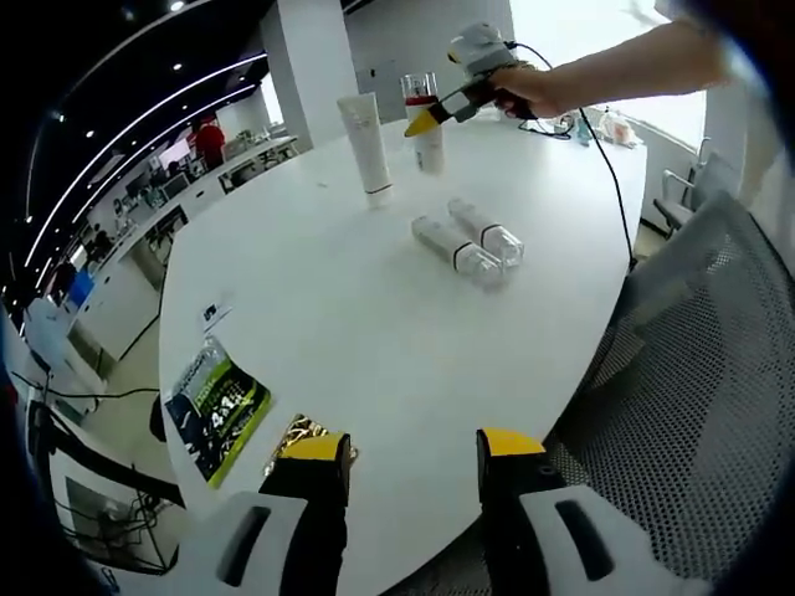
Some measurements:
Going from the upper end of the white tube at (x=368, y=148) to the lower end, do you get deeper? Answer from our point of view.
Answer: Yes
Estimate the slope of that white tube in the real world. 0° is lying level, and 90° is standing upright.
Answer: 87 deg
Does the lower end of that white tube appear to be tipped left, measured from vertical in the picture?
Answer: No
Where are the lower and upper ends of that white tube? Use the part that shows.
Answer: (x=380, y=203) and (x=356, y=94)
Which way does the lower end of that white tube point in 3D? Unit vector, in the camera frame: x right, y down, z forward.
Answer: [0.18, 0.72, 0.67]
